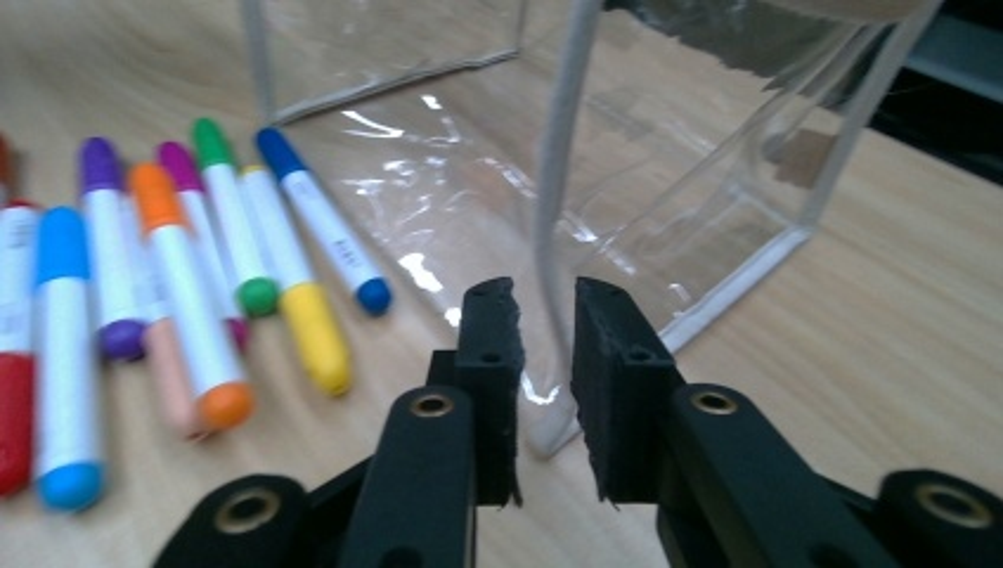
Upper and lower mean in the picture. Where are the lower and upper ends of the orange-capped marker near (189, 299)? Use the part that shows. (234, 425) and (142, 164)
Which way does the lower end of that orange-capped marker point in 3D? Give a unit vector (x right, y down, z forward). [0.56, 0.64, -0.53]
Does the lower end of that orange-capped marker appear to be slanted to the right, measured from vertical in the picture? Yes.
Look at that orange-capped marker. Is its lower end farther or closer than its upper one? Closer.
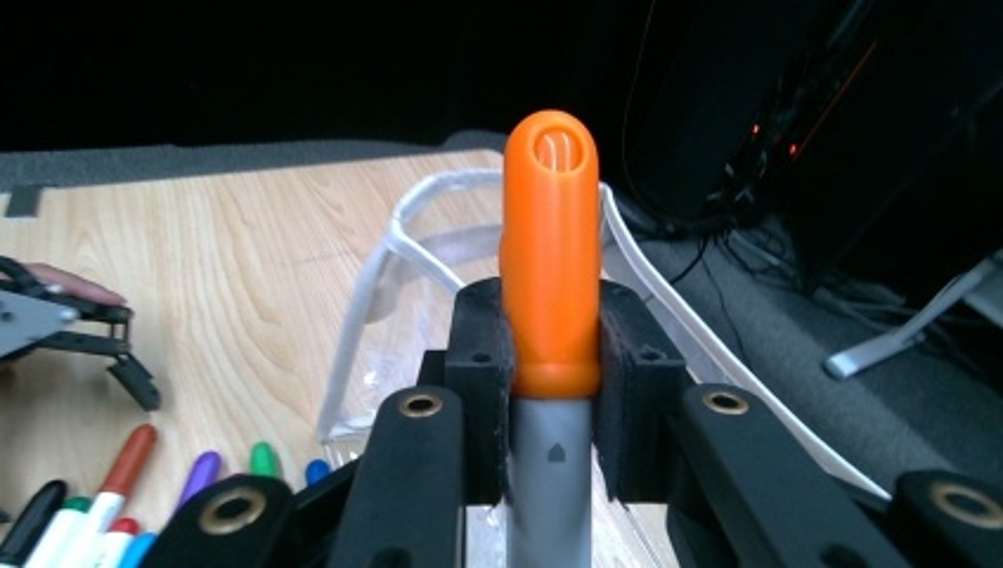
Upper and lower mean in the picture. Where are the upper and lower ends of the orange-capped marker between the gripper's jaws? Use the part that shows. (550, 111) and (557, 398)
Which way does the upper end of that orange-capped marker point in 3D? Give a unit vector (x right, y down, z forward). [-0.02, -1.00, 0.01]
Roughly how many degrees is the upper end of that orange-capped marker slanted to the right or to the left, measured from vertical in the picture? Left by 1 degree.
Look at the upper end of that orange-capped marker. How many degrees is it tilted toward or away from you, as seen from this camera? Away by 4 degrees.
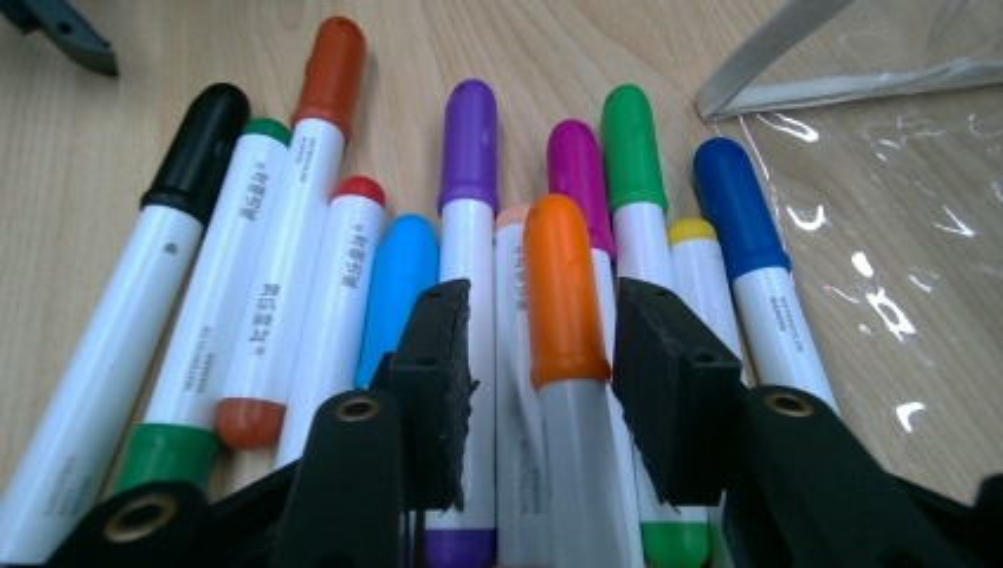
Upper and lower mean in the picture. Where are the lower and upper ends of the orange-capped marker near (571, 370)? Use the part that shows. (589, 566) and (555, 194)
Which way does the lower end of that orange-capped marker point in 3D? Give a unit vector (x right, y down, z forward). [0.04, 0.91, -0.41]
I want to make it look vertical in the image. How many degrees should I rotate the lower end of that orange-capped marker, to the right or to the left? Turn it left by 5 degrees.
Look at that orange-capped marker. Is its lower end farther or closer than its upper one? Closer.
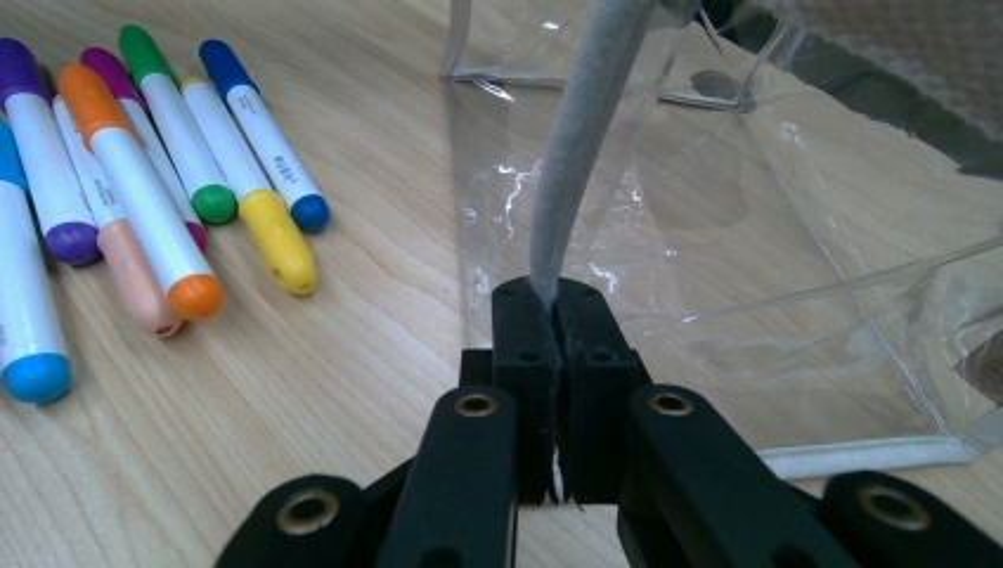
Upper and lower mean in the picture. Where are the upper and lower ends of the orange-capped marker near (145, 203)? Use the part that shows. (71, 66) and (207, 317)
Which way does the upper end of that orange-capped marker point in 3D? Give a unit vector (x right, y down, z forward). [-0.62, -0.67, 0.41]
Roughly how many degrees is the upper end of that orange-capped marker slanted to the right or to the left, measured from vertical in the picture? Left by 28 degrees.
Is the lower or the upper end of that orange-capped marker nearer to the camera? Lower.
